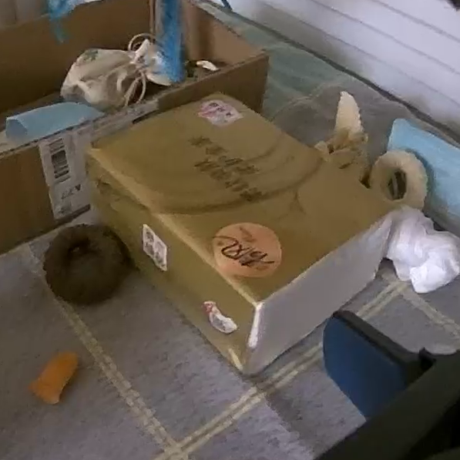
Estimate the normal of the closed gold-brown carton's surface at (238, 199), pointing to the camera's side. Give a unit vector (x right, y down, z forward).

[0.08, -0.69, -0.72]

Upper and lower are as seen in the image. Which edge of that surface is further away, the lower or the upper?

Upper

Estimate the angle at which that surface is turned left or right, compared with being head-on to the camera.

Right by 7°

